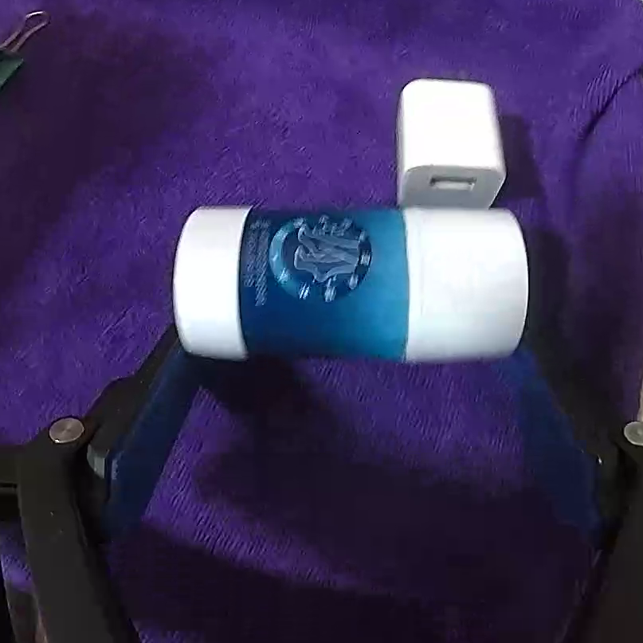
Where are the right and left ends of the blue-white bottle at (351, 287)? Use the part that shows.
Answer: (528, 277) and (173, 289)
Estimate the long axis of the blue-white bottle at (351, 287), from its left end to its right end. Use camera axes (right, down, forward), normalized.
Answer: x=1.00, y=-0.03, z=-0.07
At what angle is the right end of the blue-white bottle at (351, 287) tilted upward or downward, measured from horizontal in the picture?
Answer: up by 2°
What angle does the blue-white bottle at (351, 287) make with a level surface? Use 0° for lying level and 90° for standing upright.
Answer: 0°
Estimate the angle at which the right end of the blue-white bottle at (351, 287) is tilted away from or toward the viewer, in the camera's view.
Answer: 0°
